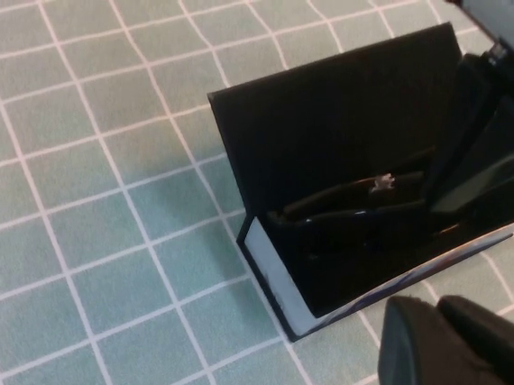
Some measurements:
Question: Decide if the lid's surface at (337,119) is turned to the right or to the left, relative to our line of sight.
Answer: to the right

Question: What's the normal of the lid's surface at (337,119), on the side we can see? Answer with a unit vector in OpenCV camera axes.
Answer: [0.37, -0.05, -0.93]

